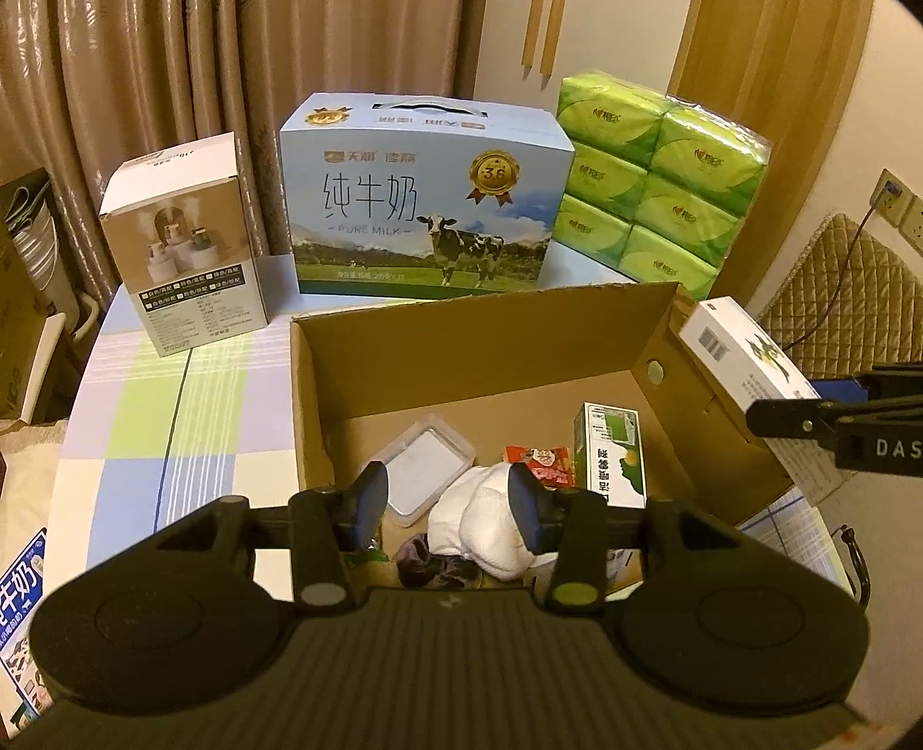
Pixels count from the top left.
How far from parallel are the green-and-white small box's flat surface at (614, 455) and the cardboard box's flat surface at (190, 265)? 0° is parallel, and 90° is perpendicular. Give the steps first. Normal (right, down, forward): [0.12, -0.62, -0.77]
Other normal: [0.44, 0.74, -0.51]
Result: 89°
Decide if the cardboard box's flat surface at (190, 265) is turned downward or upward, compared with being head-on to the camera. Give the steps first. Normal (right, down, forward): [0.44, 0.74, -0.51]
Result: downward
